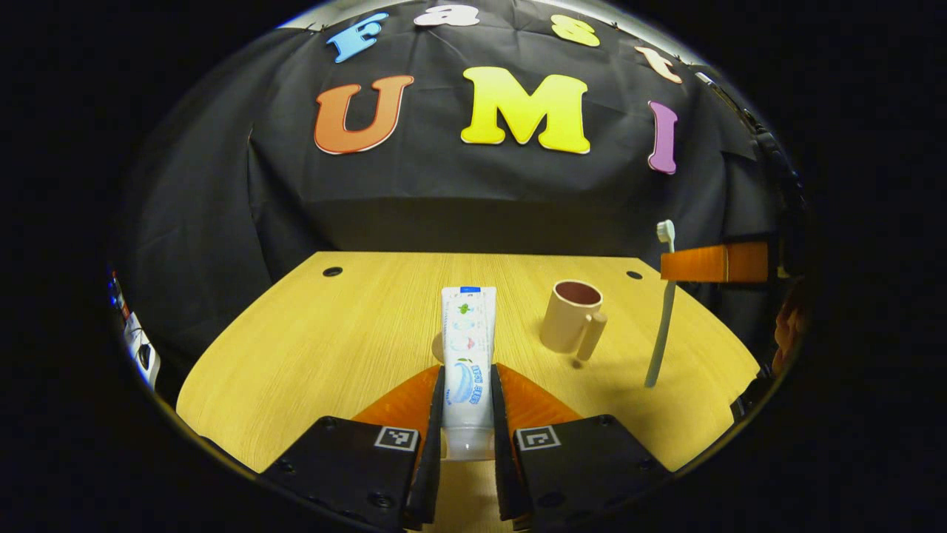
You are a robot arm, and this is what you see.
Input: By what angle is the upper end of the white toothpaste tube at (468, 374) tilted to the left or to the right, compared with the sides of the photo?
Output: Right by 1 degree
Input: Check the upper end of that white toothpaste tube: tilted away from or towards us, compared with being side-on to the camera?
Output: Away
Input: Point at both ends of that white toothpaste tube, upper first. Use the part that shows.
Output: (470, 286) and (467, 460)
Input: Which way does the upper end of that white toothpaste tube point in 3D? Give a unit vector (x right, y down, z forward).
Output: (0.00, -0.76, 0.65)
